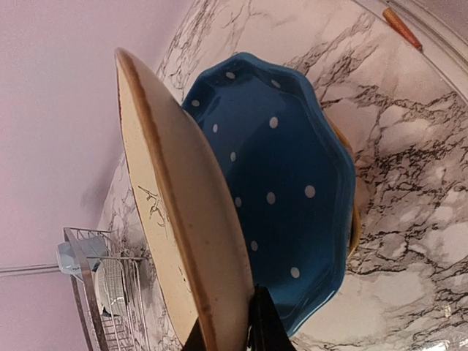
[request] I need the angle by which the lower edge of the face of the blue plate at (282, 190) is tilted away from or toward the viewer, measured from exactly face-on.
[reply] away from the viewer by 7°
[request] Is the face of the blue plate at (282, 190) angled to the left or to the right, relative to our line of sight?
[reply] to the left
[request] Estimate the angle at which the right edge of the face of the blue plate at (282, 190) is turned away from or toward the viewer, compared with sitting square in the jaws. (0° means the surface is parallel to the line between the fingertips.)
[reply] toward the viewer by 55°
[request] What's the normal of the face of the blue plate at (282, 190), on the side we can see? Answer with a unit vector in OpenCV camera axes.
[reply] [-0.80, 0.04, -0.60]
